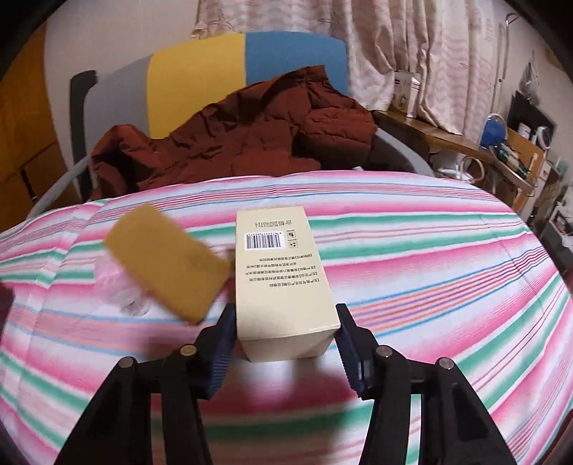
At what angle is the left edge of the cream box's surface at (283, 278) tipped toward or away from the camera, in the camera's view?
1° toward.
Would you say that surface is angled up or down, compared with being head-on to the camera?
Up.
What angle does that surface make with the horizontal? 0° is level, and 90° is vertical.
0°.
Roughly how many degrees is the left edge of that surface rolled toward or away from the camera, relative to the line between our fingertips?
1° toward.
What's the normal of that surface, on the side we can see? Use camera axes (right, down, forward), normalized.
x=0.02, y=-0.74, z=-0.67
